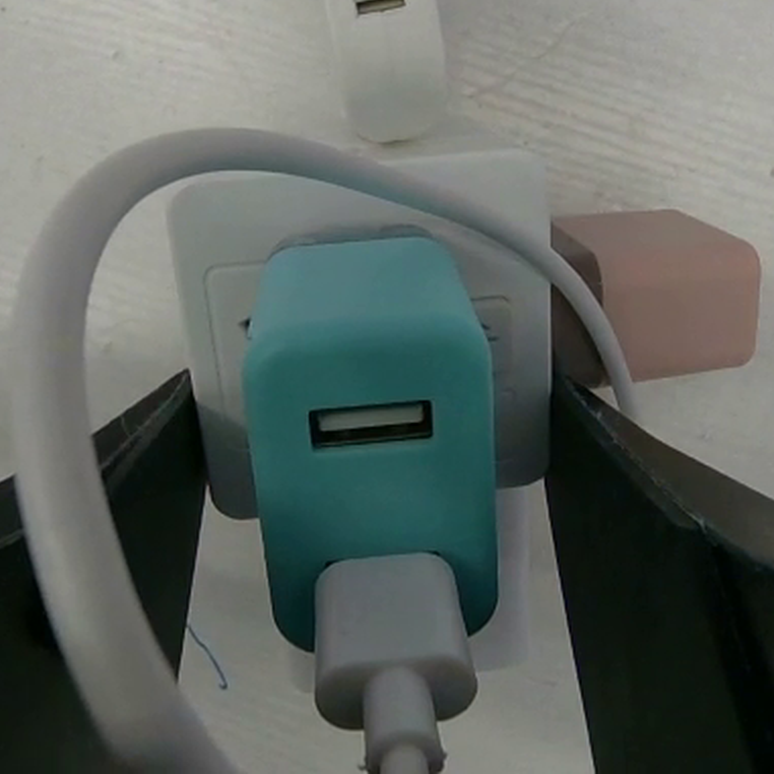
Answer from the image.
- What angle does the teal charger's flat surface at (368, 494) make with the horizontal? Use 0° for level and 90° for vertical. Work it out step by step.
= Normal (right, down, forward): [0.06, 0.35, -0.94]
Up: [-0.13, 0.22, -0.97]
Result: 13°
